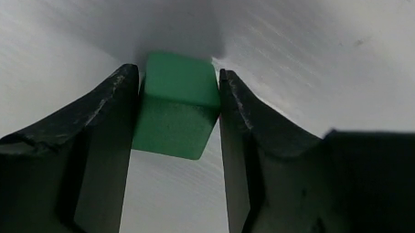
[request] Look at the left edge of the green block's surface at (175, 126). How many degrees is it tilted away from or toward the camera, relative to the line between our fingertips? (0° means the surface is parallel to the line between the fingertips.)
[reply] 3° toward the camera.
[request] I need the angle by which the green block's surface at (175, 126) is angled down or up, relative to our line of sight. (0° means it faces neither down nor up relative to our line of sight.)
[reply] 45° down.
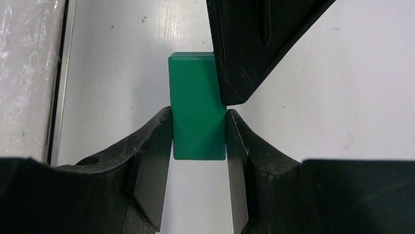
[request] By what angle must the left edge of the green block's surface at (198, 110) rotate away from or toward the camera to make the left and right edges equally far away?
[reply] Turn it 6° toward the camera.
